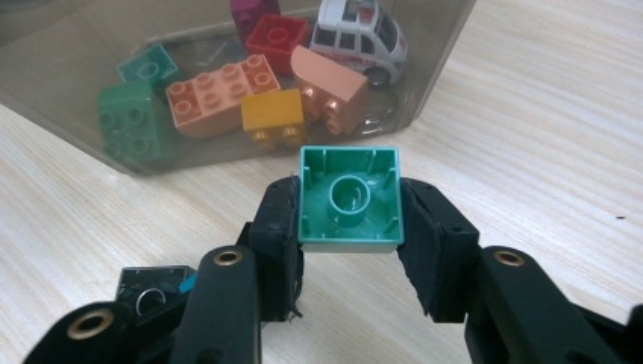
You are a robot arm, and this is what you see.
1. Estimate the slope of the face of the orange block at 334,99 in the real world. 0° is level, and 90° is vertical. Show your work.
Normal (right, down, forward): [0.13, 0.90, -0.41]
Up: [-0.06, -0.45, -0.89]
Result: 87 degrees.
